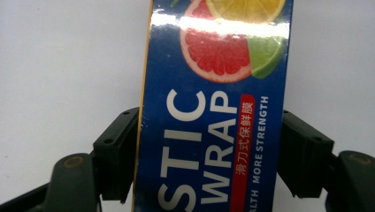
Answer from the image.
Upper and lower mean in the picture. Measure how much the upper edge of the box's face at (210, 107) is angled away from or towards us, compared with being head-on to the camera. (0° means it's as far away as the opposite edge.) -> 2° towards us
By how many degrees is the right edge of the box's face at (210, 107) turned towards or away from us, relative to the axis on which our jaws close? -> 4° towards us
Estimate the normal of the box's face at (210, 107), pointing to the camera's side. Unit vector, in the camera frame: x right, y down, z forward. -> (-0.06, 0.02, -1.00)
